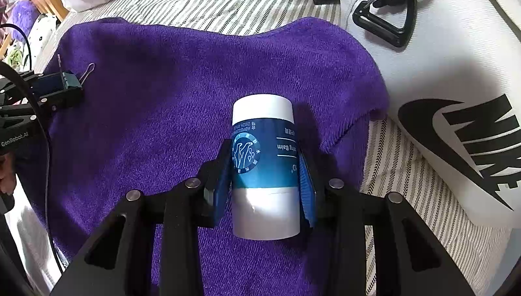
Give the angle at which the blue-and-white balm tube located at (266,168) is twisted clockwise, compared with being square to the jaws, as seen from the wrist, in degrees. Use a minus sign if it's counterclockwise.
-3
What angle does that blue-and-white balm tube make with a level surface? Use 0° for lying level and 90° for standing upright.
1 deg.
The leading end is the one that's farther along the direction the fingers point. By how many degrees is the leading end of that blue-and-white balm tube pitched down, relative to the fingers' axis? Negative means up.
-49
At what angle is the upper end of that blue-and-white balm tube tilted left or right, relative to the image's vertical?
Left by 3 deg.
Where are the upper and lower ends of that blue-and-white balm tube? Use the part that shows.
(262,94) and (269,240)
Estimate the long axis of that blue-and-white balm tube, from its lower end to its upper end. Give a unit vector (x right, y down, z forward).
x=-0.04, y=-0.98, z=0.19
